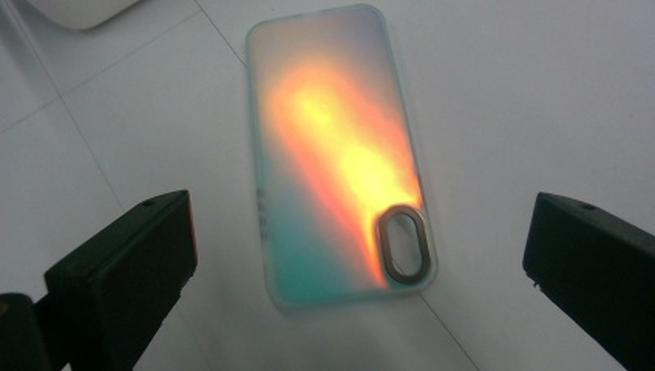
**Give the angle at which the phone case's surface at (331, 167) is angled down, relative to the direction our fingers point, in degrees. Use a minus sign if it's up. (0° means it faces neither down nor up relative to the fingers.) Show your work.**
Normal (right, down, forward): x=-0.06, y=-0.25, z=-0.97
Fingers: x=-0.01, y=-0.31, z=0.95
Result: -33

